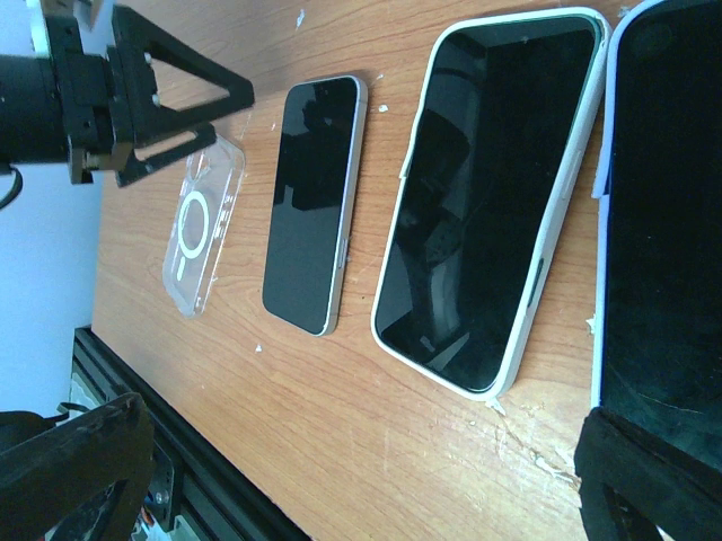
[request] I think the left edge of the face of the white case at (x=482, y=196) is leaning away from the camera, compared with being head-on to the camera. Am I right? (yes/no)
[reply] yes
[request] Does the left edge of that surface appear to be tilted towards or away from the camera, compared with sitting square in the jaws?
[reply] away from the camera
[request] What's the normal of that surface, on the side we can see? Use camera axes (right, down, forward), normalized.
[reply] x=-0.71, y=-0.01, z=-0.70
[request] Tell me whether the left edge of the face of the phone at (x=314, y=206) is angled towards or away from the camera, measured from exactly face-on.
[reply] away from the camera
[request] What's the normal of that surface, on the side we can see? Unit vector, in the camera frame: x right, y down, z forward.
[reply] x=-0.72, y=0.00, z=-0.70
